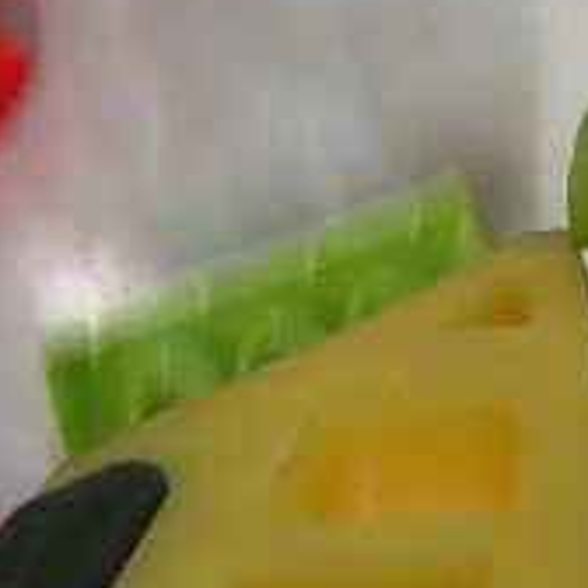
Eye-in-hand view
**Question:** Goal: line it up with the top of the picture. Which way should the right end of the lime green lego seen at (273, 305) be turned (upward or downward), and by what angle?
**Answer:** turn it downward by 23°

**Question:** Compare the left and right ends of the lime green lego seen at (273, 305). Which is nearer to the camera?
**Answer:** the right end

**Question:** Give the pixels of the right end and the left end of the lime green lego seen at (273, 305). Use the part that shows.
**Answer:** (476, 217) and (46, 403)

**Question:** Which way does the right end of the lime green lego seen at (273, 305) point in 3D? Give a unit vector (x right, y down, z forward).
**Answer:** (0.91, -0.36, -0.21)

